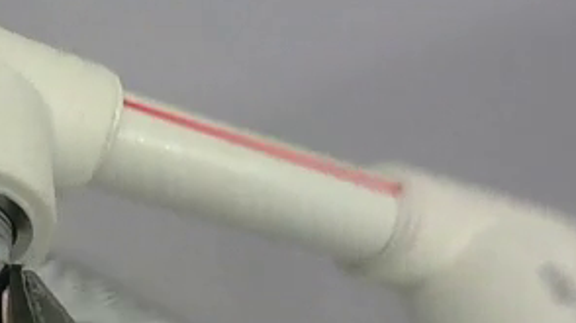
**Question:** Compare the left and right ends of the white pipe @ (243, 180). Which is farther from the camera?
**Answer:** right

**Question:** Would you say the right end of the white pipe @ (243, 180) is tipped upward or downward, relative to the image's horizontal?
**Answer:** down

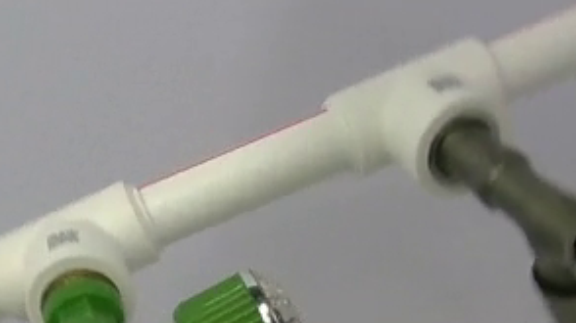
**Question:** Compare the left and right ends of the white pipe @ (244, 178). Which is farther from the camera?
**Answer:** right

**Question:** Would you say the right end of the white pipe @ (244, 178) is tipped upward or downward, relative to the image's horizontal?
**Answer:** up

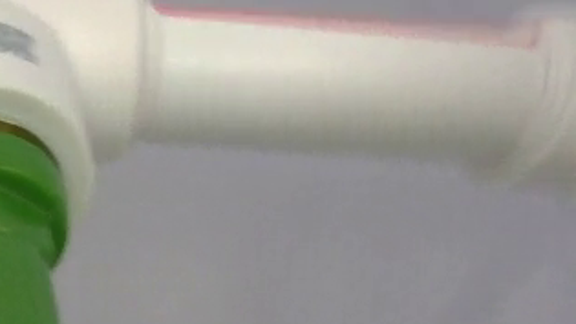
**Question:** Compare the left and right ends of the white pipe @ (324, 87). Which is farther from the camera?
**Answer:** right

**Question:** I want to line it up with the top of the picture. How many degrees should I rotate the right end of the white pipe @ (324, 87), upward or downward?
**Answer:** turn it 4 degrees up

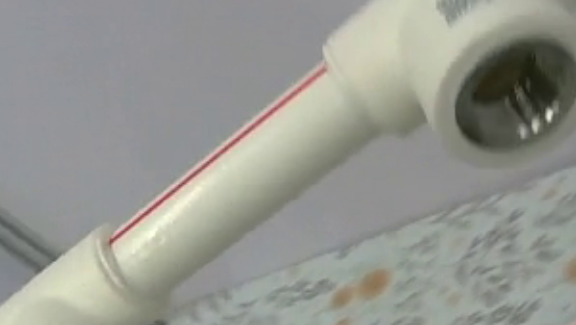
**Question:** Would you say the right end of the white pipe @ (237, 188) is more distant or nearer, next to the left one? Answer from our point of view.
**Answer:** nearer

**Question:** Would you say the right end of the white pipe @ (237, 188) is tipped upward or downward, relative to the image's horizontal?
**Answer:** up

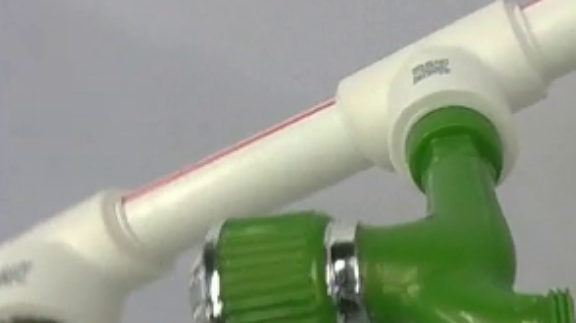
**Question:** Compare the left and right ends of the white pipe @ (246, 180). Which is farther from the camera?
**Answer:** left

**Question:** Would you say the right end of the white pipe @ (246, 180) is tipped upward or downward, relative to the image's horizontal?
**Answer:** up

